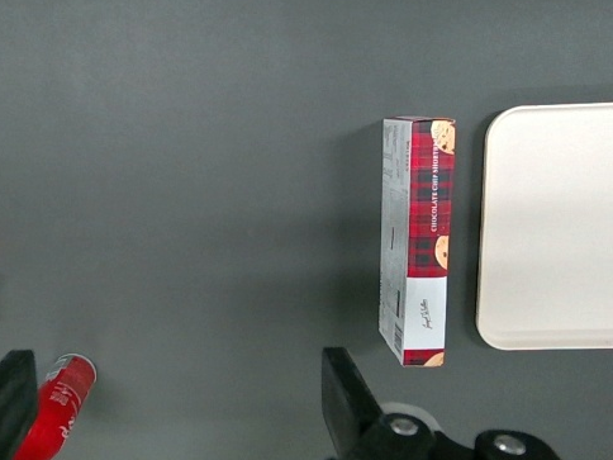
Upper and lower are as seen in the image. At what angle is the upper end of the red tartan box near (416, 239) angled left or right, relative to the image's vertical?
Right by 3 degrees
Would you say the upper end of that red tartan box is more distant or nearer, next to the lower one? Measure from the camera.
Nearer
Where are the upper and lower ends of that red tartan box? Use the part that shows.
(421, 116) and (409, 366)
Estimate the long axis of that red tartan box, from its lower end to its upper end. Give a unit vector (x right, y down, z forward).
x=0.02, y=-0.97, z=-0.23
